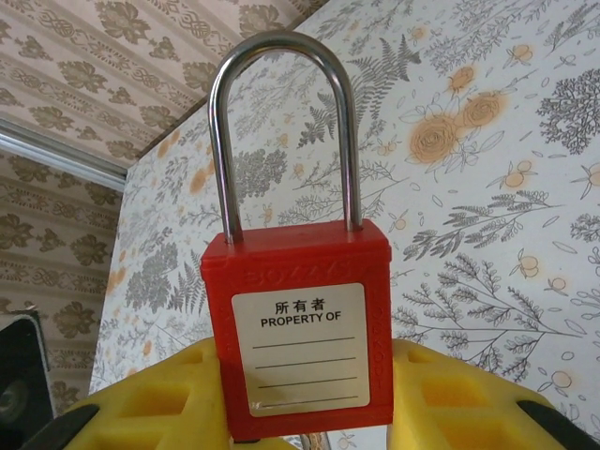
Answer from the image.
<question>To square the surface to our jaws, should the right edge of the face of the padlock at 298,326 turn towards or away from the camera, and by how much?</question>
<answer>Turn it towards the camera by 1 degree.</answer>
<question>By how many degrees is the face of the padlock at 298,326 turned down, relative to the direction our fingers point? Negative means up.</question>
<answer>-9</answer>
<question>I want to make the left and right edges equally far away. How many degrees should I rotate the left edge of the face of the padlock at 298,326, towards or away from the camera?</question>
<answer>0 degrees.</answer>
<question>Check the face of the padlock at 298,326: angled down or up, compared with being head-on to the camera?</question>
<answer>Down.</answer>
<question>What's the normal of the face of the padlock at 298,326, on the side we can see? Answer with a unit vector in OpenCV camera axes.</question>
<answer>[0.01, 0.27, -0.96]</answer>
